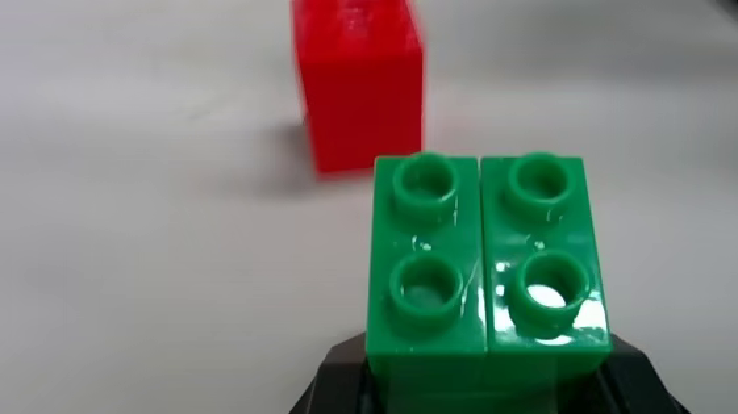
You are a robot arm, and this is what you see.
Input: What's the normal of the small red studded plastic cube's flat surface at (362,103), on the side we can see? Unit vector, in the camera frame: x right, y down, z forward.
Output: (0.02, 0.61, -0.79)
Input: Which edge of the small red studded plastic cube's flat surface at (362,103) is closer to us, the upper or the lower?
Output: the upper edge
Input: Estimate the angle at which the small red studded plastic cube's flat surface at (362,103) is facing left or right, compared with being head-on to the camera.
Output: 0°
